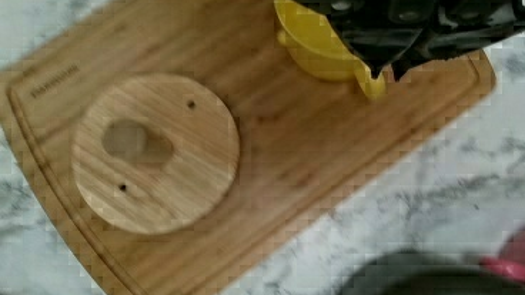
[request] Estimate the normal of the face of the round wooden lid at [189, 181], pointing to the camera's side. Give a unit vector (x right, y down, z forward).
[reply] (-0.10, -0.18, -0.98)
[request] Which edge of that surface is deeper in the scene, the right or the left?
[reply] left
